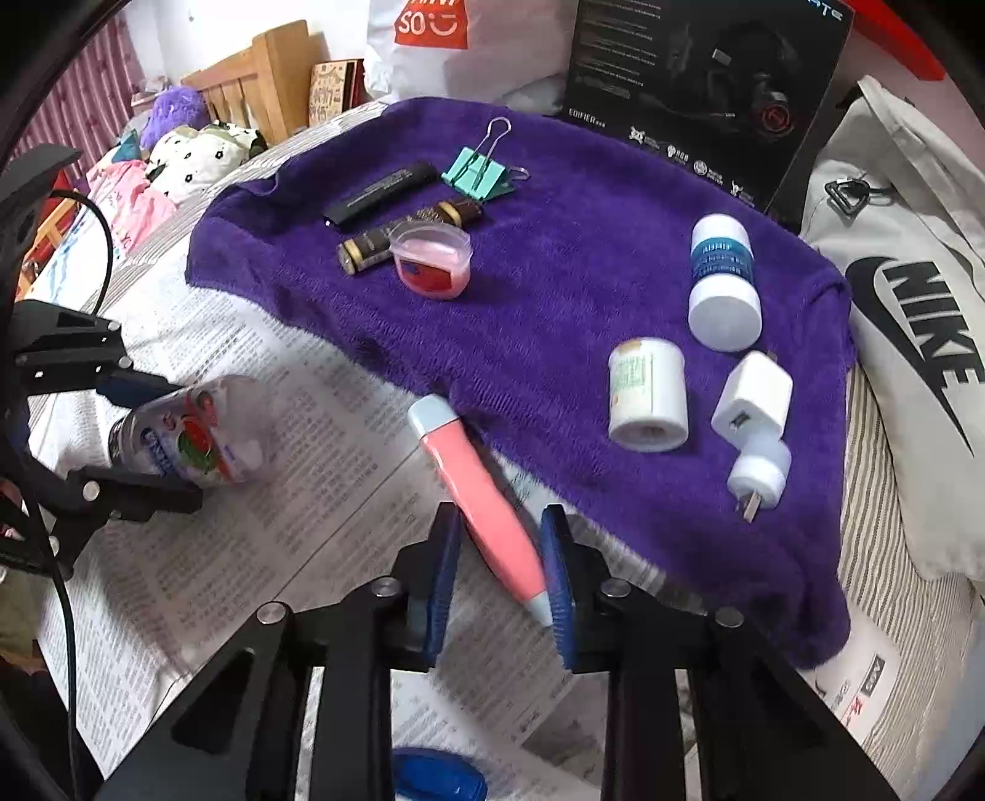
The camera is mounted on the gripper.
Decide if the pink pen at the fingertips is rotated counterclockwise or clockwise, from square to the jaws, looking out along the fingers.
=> Counterclockwise.
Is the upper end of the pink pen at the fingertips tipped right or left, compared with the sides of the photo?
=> Left.
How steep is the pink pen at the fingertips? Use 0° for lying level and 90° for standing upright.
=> 3°.
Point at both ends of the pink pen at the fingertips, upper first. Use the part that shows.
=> column 425, row 397 and column 552, row 624
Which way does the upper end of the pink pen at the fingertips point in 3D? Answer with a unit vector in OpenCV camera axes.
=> (-0.48, -0.81, 0.34)
